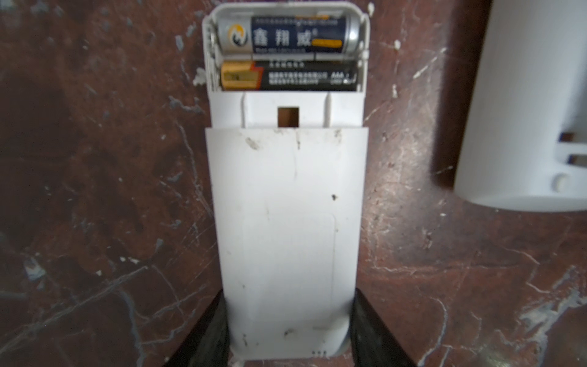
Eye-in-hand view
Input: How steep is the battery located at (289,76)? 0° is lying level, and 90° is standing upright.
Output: 2 degrees
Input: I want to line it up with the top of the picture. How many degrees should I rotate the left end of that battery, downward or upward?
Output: turn it 1 degree downward
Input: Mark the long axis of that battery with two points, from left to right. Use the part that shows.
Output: (220,74) and (357,77)
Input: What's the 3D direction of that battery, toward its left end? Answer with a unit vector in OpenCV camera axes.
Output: x=-1.00, y=-0.02, z=-0.02
